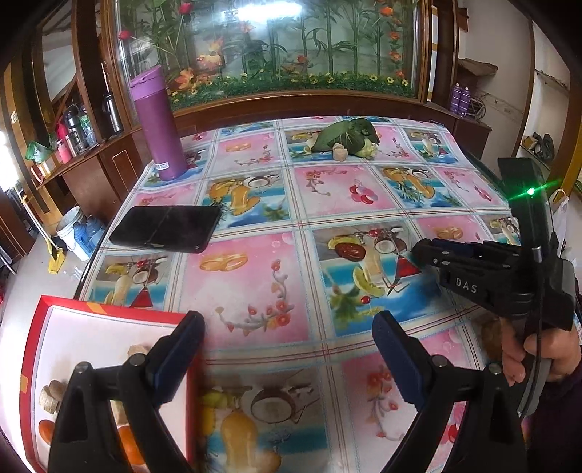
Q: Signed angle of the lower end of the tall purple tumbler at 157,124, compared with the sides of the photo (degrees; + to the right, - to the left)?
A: 16
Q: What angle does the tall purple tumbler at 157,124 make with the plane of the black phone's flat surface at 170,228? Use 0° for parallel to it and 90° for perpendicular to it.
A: 87°
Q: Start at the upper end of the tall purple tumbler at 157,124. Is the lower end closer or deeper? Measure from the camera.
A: deeper
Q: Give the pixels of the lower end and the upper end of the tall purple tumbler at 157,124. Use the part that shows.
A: 175,178 and 144,70
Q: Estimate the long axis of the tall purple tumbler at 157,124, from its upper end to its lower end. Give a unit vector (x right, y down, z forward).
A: [0.03, 0.70, 0.72]
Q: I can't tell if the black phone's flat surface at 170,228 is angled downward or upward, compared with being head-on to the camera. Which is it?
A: up
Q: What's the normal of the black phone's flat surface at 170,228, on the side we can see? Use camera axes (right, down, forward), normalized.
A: [0.01, -0.67, -0.74]
